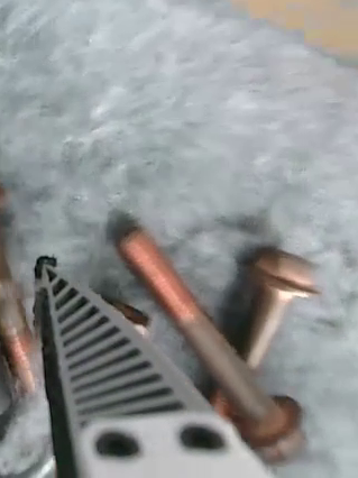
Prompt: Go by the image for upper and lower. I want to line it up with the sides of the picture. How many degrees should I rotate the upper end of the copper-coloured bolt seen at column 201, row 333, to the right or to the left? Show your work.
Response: Ends: upper column 127, row 233; lower column 290, row 453
Result: Turn it 36° right.

